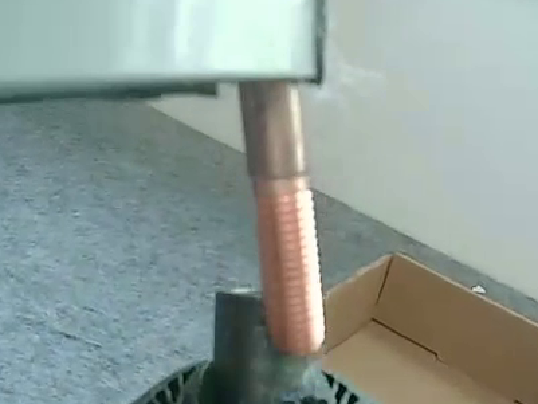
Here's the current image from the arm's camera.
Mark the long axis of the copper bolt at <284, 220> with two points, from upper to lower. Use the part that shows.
<267, 81> and <300, 354>
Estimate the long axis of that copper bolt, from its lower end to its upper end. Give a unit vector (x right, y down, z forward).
(-0.12, -0.97, -0.20)
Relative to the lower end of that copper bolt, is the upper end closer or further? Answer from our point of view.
Closer
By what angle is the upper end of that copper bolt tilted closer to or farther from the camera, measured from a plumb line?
11° farther from the camera
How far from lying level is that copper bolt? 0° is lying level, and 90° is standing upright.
68°
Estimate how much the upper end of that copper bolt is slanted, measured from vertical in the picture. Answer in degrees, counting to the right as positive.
-7
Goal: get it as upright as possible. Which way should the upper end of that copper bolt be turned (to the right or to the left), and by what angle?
Turn it 19° to the right
